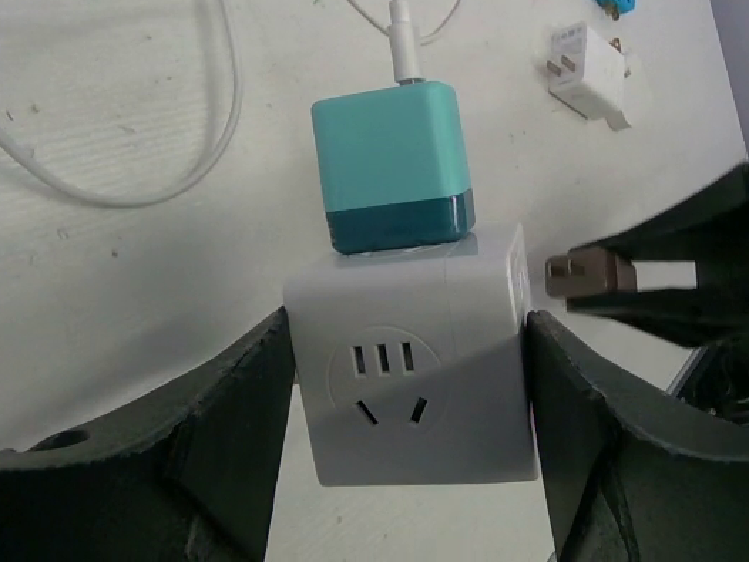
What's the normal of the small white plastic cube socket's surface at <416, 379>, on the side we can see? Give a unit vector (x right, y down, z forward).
[-0.27, 0.20, -0.94]

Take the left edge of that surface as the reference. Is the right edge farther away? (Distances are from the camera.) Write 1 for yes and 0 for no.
0

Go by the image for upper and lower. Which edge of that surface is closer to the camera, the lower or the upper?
the upper edge

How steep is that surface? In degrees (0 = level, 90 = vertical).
53°

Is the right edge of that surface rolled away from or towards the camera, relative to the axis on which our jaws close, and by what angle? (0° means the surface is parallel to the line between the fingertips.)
9° towards the camera

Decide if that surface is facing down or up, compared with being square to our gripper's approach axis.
up

